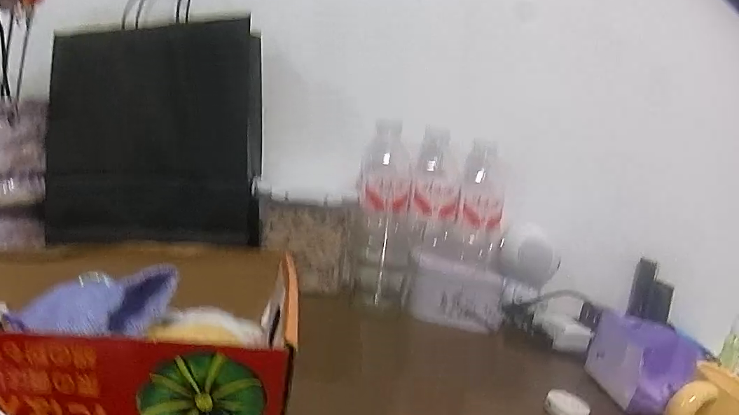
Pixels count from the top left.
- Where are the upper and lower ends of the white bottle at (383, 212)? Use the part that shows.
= (386, 119) and (375, 306)
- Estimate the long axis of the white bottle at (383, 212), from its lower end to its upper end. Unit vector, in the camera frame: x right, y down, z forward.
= [0.09, -0.83, 0.55]
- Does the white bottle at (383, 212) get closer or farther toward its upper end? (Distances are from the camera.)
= Farther
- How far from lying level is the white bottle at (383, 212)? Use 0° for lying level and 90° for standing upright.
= 53 deg
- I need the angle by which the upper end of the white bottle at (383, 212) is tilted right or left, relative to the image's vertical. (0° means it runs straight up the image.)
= Right by 3 deg
